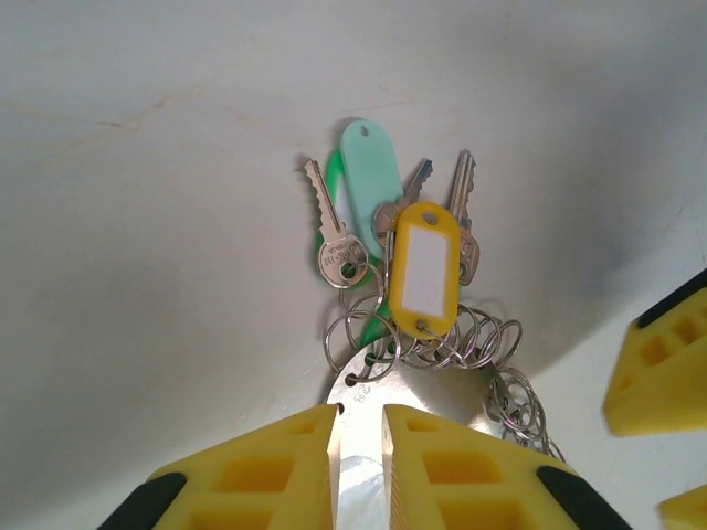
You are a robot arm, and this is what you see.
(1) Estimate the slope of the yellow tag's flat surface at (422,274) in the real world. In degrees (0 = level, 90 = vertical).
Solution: 21 degrees
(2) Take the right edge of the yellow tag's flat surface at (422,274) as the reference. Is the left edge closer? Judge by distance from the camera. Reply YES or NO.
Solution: YES
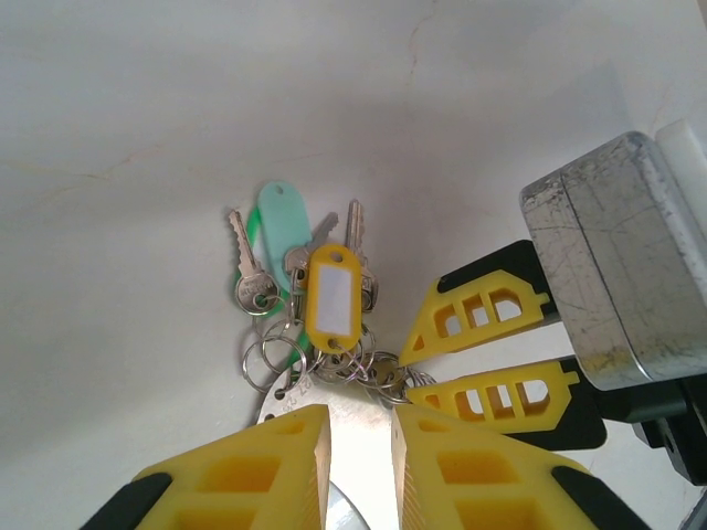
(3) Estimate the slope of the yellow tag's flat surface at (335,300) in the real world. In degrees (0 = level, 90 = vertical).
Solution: 16 degrees
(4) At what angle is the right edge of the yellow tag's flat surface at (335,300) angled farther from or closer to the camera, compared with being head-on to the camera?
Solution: farther by 21 degrees
